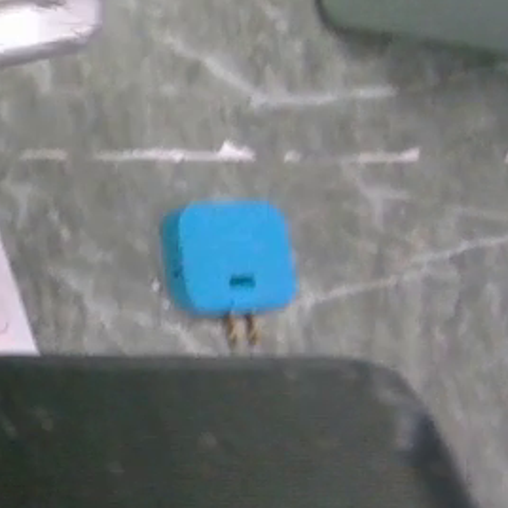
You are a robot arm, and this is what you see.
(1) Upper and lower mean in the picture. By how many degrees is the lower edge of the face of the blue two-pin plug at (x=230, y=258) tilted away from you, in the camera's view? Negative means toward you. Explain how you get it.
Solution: Normal (right, down, forward): (0.61, -0.11, -0.78)
Result: -7
